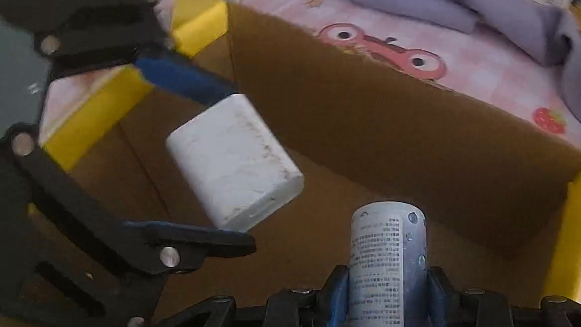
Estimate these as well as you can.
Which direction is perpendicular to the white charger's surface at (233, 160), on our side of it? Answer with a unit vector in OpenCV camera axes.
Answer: [-0.05, -0.41, -0.91]
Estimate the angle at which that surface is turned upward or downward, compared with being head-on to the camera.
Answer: 25° upward
